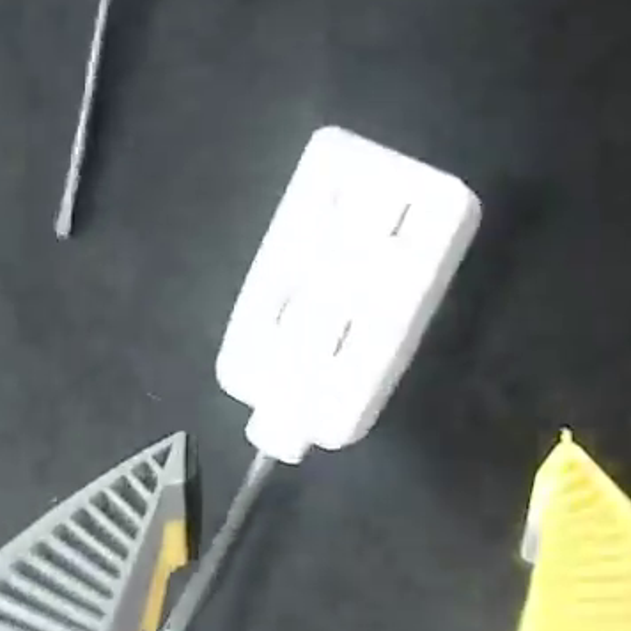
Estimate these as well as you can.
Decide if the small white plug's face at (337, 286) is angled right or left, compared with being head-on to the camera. left
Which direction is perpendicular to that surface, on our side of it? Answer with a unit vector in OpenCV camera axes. (-0.31, -0.05, -0.95)
